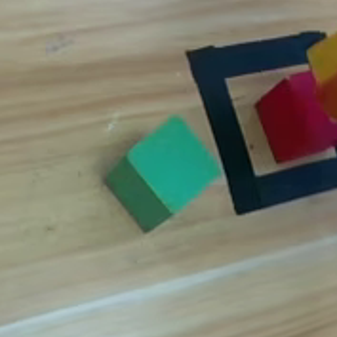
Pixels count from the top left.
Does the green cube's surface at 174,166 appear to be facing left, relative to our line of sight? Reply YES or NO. NO
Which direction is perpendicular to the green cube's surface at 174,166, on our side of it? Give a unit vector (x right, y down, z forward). [0.36, -0.33, -0.87]
